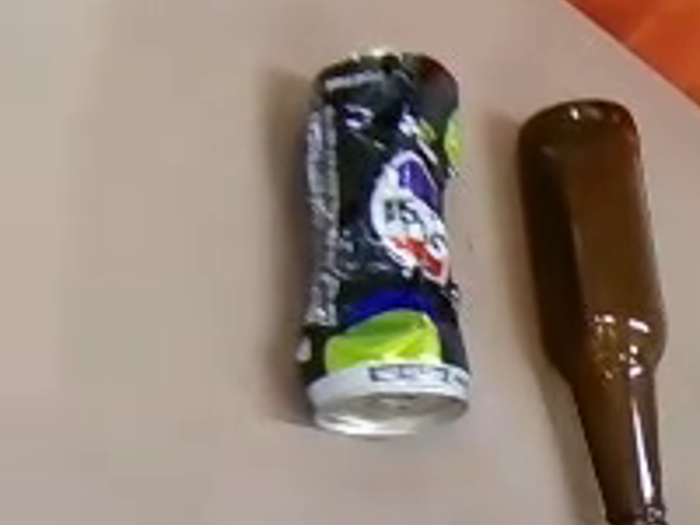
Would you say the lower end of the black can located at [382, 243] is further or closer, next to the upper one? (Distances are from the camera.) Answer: closer
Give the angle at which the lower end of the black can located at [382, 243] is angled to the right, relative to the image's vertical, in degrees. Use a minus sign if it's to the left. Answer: 0
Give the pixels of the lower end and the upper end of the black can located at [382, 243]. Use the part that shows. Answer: [387, 433] and [384, 53]
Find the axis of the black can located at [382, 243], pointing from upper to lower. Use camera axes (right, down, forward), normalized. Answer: x=0.03, y=0.93, z=-0.36
